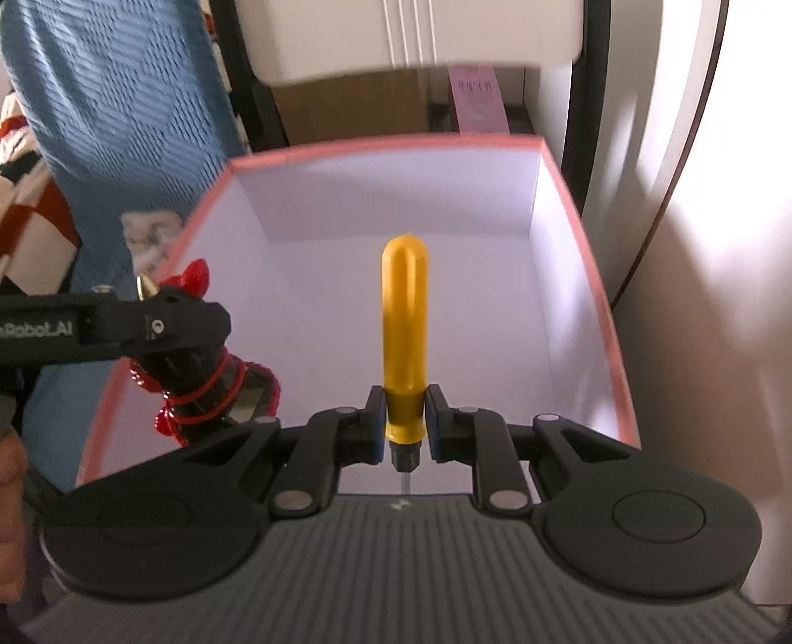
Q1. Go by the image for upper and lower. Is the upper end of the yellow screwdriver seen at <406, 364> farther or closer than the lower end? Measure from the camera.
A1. Closer

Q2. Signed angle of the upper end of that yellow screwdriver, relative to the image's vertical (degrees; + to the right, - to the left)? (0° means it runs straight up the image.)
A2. 0

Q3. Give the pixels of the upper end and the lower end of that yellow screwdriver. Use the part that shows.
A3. <406, 235> and <405, 493>

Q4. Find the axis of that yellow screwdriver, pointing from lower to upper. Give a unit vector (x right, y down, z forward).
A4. (-0.01, -0.96, -0.29)

